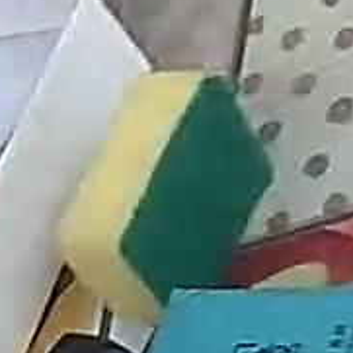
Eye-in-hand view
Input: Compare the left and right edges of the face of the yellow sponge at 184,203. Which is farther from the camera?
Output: Right.
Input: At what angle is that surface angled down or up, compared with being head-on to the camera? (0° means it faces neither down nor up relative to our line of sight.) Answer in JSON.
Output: {"direction": "down", "degrees": 9}
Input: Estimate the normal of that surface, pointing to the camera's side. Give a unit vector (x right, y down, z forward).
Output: (0.74, 0.09, -0.66)
